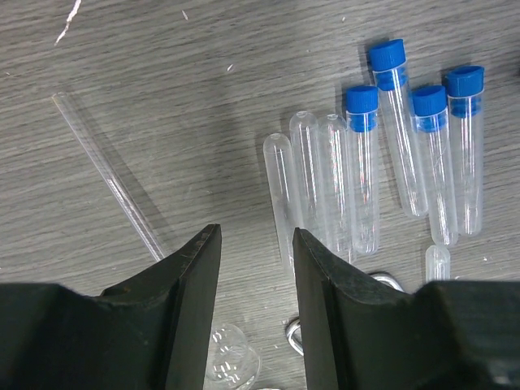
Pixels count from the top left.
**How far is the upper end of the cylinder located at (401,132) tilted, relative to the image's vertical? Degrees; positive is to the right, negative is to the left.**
-11

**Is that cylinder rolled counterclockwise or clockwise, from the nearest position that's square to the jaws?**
CCW

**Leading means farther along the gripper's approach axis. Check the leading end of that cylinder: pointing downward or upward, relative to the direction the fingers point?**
Up

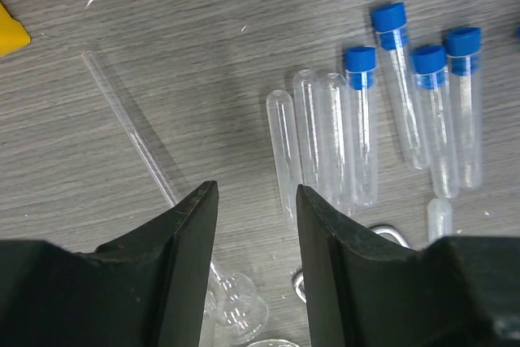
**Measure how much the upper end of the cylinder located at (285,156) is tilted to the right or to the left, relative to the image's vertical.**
Left by 5 degrees

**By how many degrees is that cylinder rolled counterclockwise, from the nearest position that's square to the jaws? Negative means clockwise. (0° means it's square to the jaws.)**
8

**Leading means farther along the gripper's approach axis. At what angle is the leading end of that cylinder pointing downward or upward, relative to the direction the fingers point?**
Up by 65 degrees

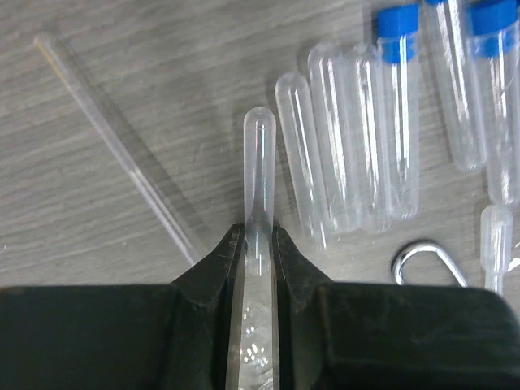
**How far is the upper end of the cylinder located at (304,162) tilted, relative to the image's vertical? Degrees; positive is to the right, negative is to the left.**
-9

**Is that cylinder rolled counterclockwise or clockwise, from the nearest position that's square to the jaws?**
CCW

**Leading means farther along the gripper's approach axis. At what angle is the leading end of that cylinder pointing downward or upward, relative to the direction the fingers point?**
Up by 68 degrees

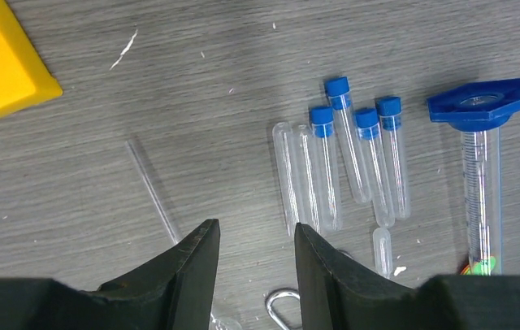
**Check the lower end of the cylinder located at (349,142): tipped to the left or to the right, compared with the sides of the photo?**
Right

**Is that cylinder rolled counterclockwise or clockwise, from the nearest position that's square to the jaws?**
CCW

